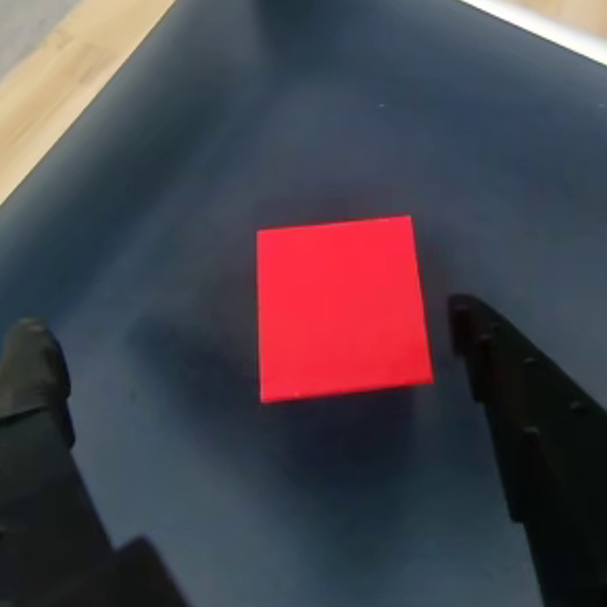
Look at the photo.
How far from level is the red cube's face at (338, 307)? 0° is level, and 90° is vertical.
1°

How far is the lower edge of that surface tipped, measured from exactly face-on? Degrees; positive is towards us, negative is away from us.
6

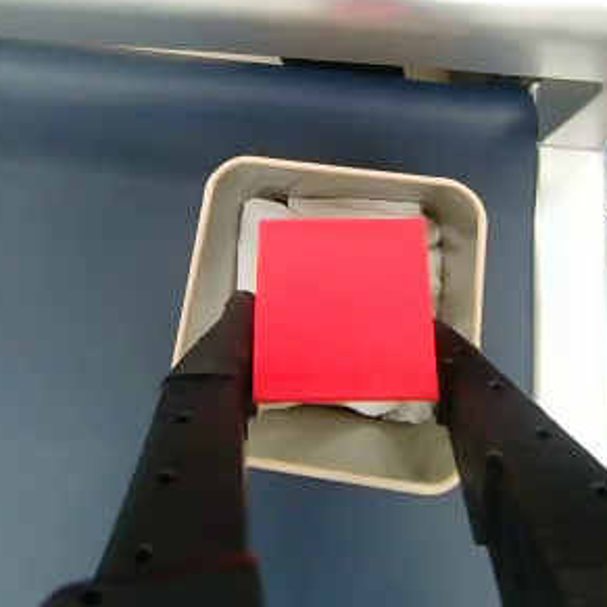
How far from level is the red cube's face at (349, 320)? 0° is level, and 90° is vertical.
6°

